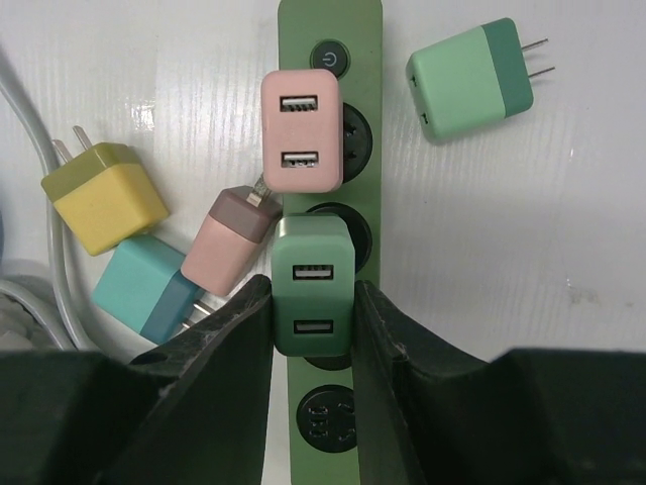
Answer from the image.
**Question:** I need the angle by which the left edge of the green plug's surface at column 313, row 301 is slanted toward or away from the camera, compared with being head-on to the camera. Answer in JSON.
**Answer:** {"direction": "toward", "degrees": 1}

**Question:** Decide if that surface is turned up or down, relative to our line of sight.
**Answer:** down

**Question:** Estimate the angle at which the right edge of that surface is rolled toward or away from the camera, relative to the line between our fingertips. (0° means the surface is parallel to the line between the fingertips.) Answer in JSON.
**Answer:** {"direction": "away", "degrees": 2}

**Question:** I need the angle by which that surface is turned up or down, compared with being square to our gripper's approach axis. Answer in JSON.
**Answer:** {"direction": "up", "degrees": 39}

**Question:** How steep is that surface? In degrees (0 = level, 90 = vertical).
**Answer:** 6°

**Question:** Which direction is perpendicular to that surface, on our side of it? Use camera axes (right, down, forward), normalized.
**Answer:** (0.05, 0.19, -0.98)

